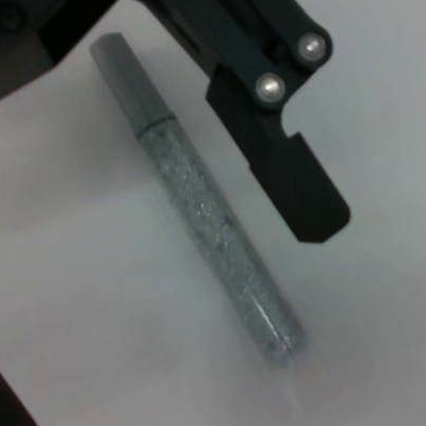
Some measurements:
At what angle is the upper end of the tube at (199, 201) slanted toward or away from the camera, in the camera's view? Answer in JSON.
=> {"direction": "away", "degrees": 13}
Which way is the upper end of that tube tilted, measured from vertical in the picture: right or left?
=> Left
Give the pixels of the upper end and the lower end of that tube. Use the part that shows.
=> (102, 35) and (290, 359)
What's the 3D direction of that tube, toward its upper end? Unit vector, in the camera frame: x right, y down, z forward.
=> [-0.49, -0.85, 0.18]
